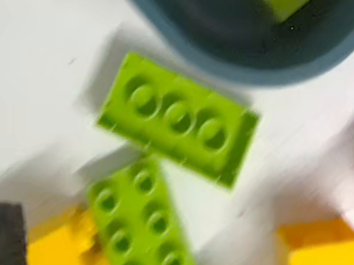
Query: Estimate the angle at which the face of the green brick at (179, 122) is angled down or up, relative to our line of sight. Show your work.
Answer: Normal (right, down, forward): x=0.04, y=0.10, z=-0.99
Result: Down by 5 degrees.
